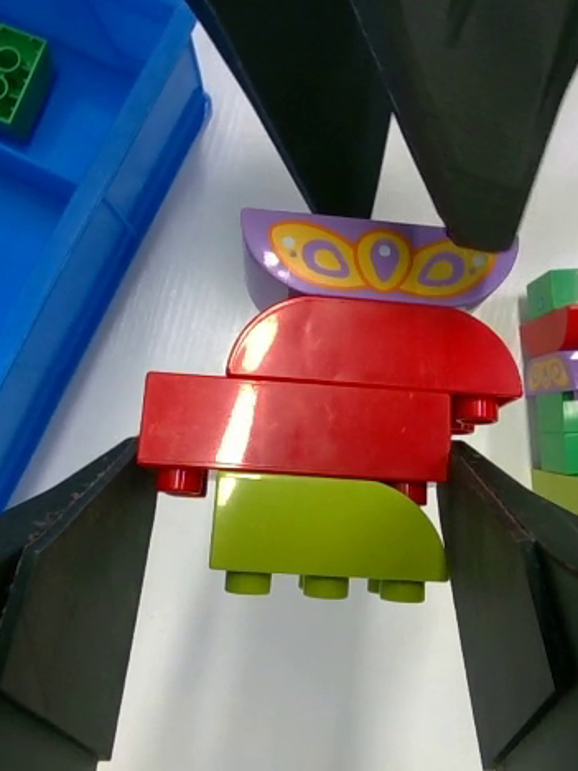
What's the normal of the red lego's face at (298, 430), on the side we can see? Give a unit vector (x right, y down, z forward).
x=0.01, y=-0.25, z=-0.97
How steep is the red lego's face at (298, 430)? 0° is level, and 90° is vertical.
11°
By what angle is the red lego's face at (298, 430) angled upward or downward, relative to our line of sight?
Up by 10°
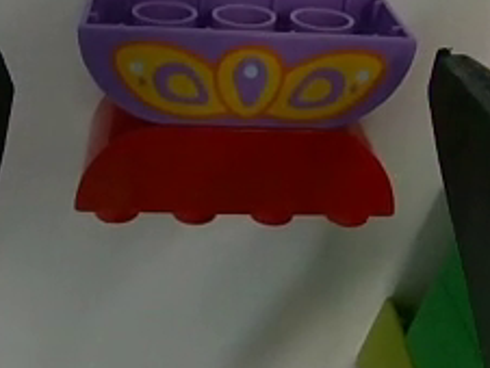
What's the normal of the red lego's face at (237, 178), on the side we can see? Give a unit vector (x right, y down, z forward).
x=0.06, y=0.44, z=-0.89
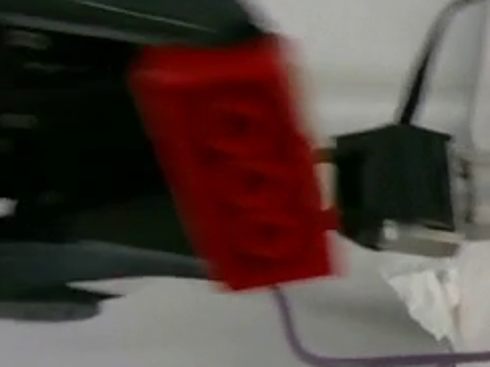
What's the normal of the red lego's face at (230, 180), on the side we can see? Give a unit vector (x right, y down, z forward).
x=-0.19, y=0.48, z=-0.86
